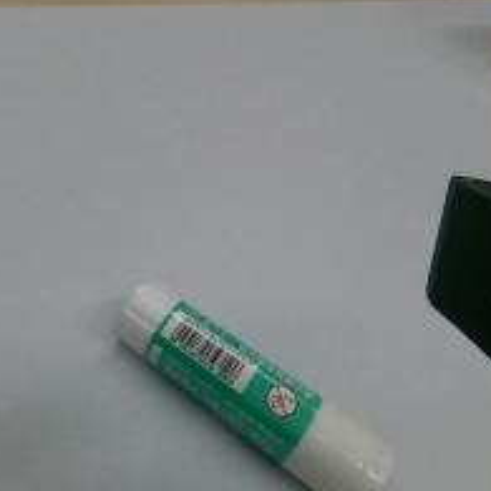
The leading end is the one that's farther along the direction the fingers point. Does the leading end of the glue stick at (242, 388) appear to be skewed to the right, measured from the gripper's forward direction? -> No.
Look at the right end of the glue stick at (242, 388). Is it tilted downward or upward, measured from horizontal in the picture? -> Down.
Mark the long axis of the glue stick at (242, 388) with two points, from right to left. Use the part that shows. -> (382, 487) and (125, 304)
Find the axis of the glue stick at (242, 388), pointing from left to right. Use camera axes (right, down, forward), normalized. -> (0.84, 0.53, -0.09)
